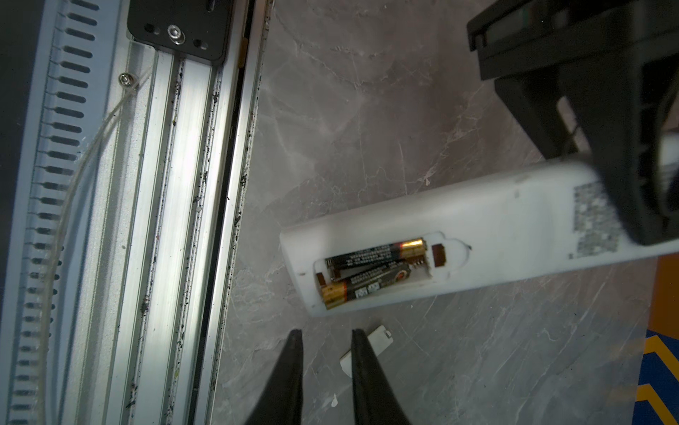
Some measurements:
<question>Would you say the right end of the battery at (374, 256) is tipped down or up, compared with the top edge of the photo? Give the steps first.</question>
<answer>Ends: right (426, 246); left (326, 264)
Result: up</answer>
